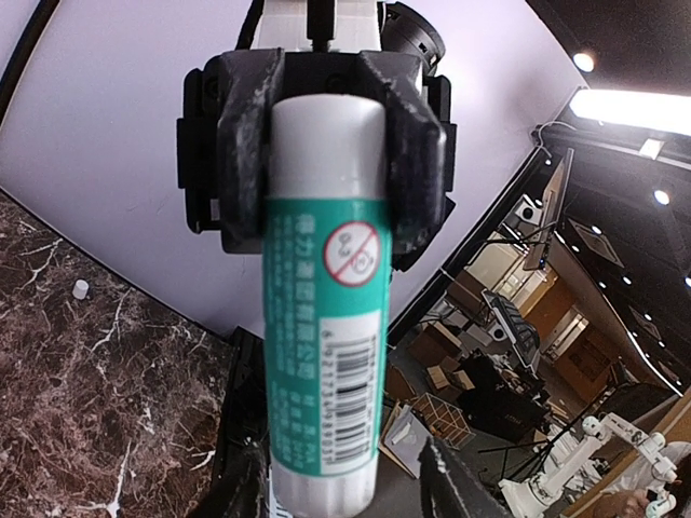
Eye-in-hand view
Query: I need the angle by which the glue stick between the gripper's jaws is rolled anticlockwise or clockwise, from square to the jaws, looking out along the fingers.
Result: 3 degrees clockwise
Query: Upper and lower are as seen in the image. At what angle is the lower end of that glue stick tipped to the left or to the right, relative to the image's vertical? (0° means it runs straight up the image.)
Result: 1 degree to the left
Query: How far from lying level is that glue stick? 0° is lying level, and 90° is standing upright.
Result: 54 degrees
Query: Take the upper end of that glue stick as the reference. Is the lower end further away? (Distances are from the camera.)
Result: Yep
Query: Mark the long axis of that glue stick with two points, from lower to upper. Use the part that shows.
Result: (x=322, y=517) and (x=330, y=95)
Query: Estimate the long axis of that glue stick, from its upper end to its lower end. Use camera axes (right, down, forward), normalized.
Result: (-0.03, 0.99, 0.16)
